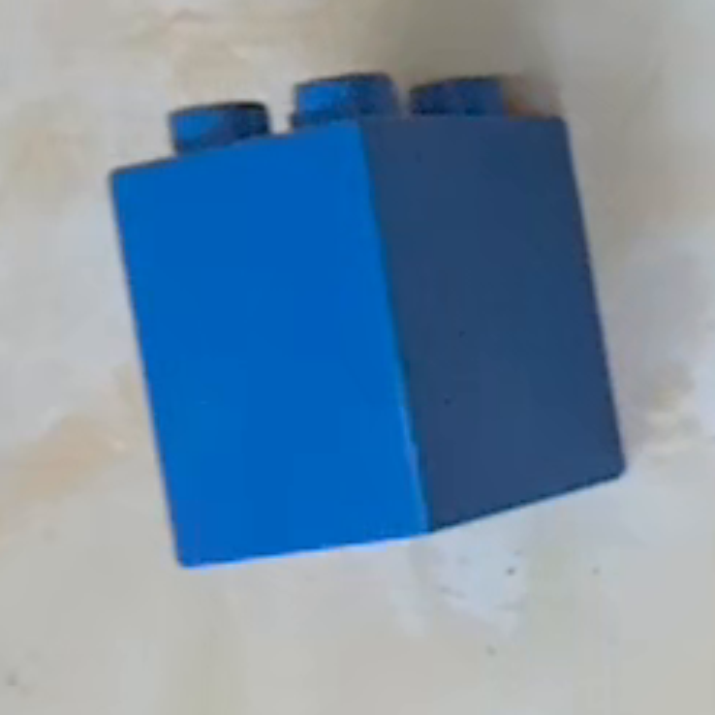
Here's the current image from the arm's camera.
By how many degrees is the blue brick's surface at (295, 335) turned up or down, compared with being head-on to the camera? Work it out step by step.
Normal (right, down, forward): x=-0.66, y=0.10, z=-0.75
Result: Down by 7°

